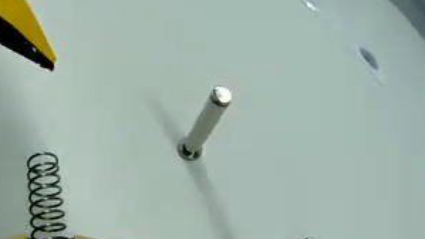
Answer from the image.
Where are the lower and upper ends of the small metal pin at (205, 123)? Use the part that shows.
(183, 158) and (226, 87)
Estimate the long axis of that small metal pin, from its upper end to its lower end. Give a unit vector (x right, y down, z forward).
[-0.36, 0.57, 0.74]
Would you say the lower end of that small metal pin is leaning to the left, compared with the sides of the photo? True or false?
true
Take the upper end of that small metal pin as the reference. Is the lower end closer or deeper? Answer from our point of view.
deeper
